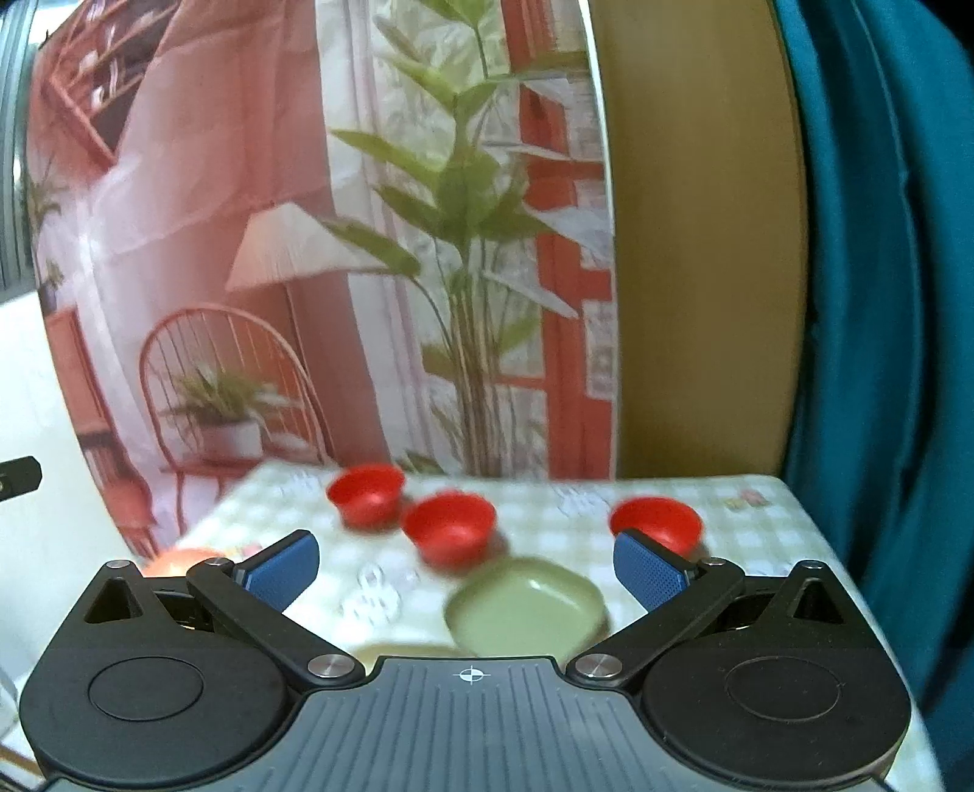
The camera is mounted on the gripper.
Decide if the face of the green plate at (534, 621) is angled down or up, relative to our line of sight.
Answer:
Up
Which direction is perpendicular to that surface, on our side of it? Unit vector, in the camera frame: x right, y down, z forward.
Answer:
x=-0.07, y=-0.92, z=-0.38
